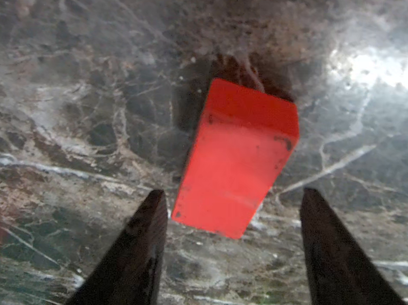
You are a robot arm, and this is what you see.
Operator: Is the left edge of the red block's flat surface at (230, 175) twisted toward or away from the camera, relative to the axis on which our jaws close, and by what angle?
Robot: 7 degrees away.
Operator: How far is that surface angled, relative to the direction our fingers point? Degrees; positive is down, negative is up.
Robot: 3
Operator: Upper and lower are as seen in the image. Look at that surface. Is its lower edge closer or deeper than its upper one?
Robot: Deeper.
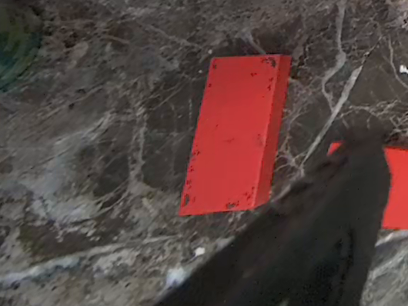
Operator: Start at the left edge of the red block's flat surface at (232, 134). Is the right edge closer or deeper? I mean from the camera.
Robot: Closer.
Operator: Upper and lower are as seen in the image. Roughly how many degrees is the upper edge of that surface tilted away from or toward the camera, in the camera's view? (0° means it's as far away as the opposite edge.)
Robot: 1 degree toward.
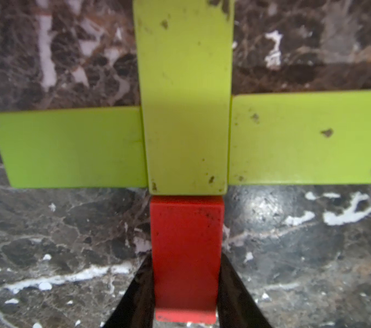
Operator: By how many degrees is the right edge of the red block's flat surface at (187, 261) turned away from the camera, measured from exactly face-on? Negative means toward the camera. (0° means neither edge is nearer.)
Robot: -3
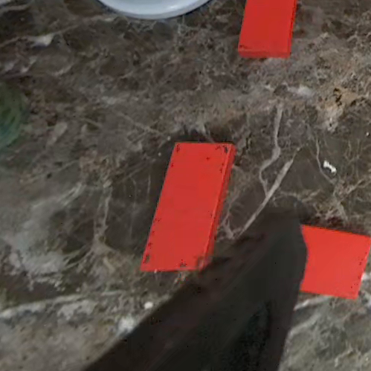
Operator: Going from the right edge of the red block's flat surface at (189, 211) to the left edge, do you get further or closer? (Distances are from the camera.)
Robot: Further.
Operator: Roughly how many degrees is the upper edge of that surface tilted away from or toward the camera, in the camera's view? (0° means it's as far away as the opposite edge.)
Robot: 3 degrees away.
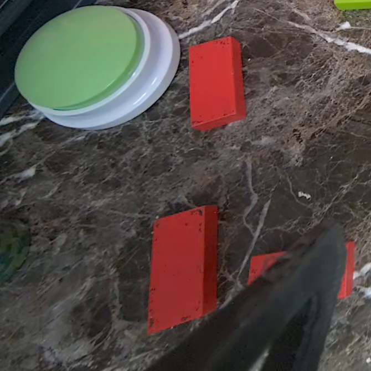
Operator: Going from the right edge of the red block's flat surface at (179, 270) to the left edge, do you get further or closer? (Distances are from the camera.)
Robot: Further.
